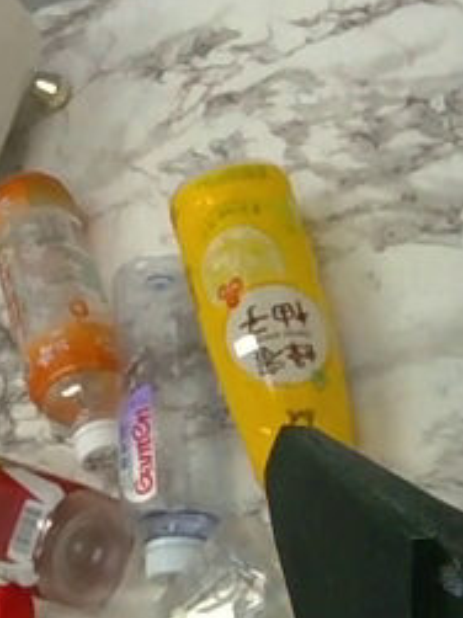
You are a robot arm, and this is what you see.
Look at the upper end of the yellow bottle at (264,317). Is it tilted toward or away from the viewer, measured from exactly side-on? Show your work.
Ends: upper (220,167); lower (310,469)
Axis, lower to upper (right, down, forward): [-0.24, -0.87, 0.43]
Result: away from the viewer
